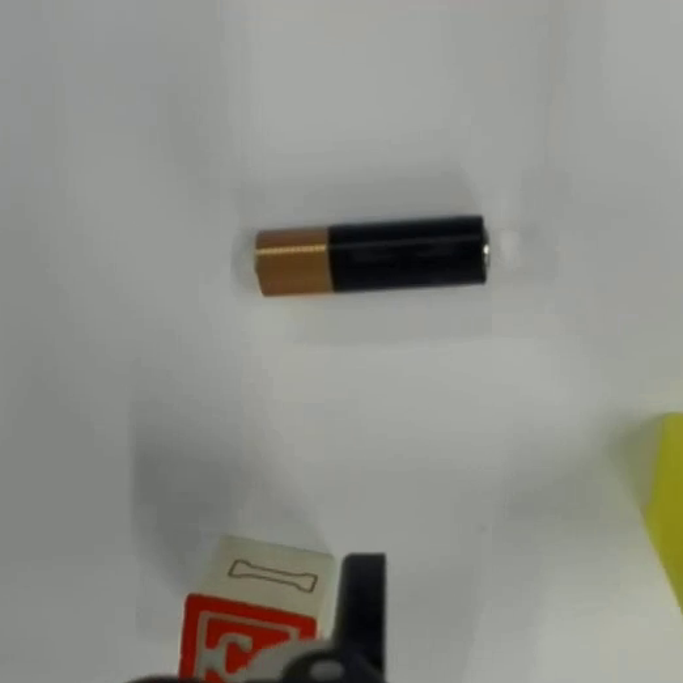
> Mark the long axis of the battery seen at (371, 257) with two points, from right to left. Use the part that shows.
(488, 247) and (254, 267)
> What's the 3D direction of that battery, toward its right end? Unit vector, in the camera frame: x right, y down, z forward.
[0.99, -0.08, -0.13]
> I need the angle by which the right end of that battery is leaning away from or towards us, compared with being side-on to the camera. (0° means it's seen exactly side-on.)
towards us by 6 degrees
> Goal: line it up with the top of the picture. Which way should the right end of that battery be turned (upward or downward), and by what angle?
turn it downward by 5 degrees
